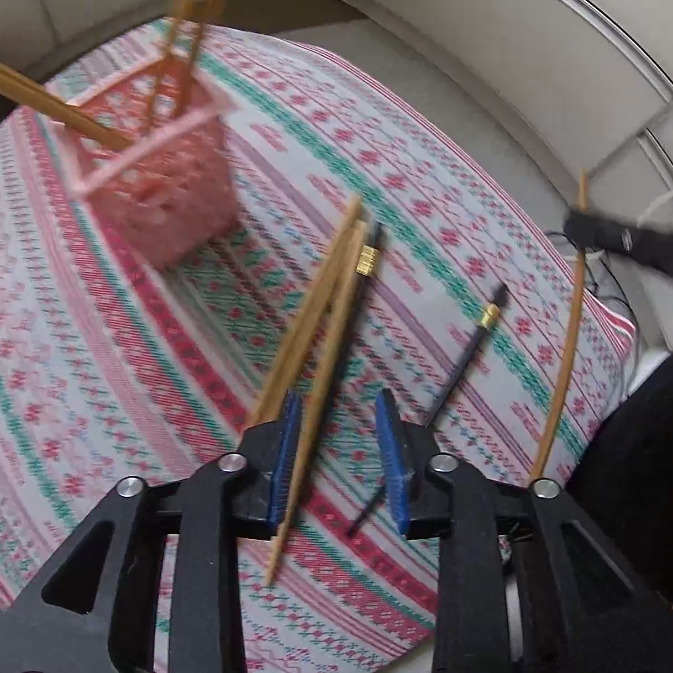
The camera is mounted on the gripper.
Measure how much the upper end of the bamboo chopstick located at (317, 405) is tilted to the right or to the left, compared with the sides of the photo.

to the right by 14 deg

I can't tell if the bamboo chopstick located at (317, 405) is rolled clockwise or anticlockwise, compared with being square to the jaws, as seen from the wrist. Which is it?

clockwise

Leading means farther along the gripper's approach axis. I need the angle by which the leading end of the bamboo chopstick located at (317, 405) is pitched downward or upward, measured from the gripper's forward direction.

upward by 60 deg

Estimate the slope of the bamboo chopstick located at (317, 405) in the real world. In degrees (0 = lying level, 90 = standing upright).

2 deg

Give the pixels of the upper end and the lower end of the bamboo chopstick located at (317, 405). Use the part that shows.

(364, 222) and (271, 585)

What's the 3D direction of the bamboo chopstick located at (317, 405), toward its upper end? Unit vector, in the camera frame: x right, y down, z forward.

x=0.24, y=-0.95, z=0.19

